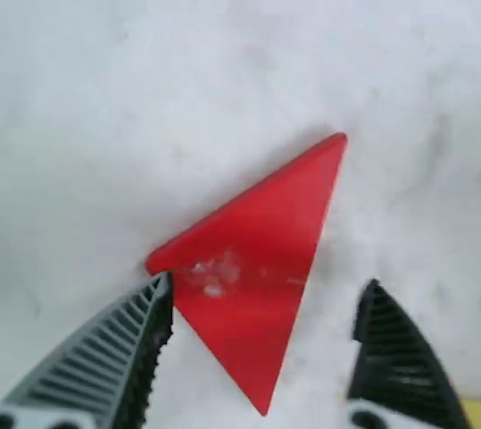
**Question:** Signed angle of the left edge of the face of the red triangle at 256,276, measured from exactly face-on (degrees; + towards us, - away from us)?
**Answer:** 7

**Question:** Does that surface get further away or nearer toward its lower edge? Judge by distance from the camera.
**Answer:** Further away

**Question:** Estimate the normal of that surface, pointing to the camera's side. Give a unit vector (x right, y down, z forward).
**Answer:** [0.07, 0.31, -0.95]

